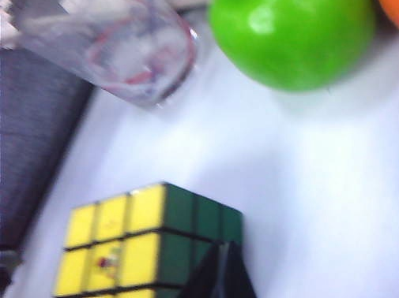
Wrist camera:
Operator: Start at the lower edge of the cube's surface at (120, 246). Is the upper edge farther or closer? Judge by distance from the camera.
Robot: Farther.
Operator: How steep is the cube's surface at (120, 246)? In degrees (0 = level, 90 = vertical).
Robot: 1°.
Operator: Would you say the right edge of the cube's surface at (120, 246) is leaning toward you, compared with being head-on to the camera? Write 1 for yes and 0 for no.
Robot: 1
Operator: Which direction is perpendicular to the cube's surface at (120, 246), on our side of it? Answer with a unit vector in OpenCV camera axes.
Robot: [-0.63, -0.35, -0.69]
